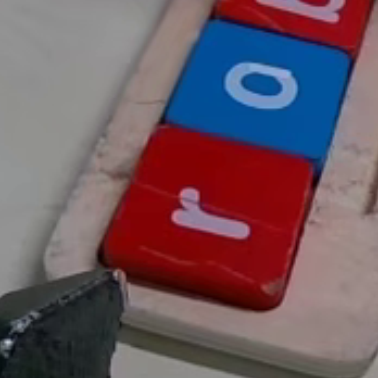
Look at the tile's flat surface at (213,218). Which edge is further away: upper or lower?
The upper edge

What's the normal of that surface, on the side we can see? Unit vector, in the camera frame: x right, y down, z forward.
[0.05, -0.61, -0.79]

